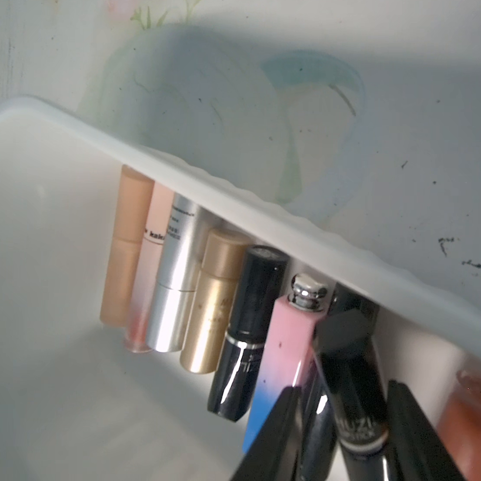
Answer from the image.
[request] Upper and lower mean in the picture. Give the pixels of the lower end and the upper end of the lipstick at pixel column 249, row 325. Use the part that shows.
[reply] column 223, row 419 and column 270, row 246
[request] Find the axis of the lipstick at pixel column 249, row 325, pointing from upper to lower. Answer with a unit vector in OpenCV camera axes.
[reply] [-0.25, 0.94, 0.25]
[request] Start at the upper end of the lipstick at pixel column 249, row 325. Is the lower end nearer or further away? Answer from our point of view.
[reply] further away
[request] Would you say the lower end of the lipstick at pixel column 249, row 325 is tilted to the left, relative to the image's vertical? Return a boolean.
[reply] true
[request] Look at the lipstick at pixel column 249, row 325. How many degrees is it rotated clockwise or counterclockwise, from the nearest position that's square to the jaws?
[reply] CW by 18°
